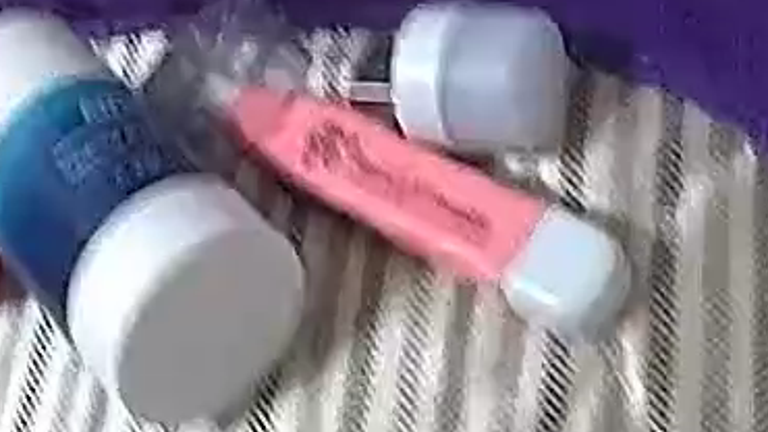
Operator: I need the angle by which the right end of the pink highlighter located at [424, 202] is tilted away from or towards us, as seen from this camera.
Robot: 32° towards us
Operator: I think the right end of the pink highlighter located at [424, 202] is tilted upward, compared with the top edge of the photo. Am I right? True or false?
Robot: false
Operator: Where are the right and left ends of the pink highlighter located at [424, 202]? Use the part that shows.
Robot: [623, 302] and [227, 99]
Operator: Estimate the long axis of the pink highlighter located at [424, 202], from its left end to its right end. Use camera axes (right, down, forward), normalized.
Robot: [0.75, 0.39, -0.54]
